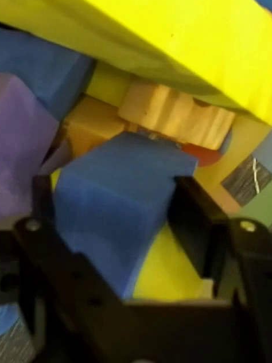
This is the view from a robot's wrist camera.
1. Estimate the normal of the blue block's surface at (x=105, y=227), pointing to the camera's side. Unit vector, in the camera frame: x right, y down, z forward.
[-0.17, 0.08, -0.98]
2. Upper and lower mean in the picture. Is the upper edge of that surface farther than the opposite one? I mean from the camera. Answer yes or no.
No.
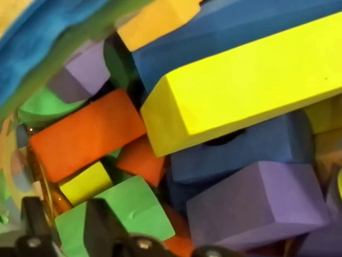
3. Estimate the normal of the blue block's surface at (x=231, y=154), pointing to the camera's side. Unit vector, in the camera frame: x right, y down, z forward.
[-0.53, -0.07, -0.84]
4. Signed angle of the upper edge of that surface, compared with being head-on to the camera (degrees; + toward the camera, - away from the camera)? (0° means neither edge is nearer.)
-2
